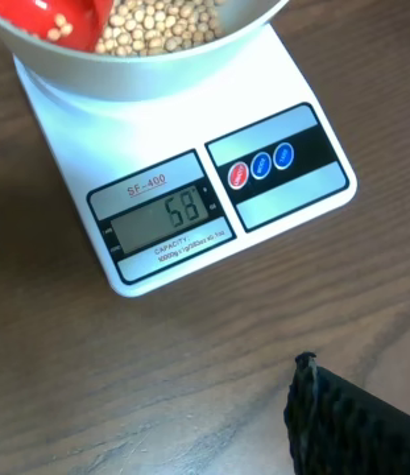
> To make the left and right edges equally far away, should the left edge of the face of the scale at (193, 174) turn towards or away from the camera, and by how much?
Turn it away from the camera by 14 deg
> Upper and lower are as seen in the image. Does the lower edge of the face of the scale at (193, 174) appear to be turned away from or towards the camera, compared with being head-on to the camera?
Towards
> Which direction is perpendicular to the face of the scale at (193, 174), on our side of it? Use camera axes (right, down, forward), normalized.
(0.26, -0.14, -0.95)
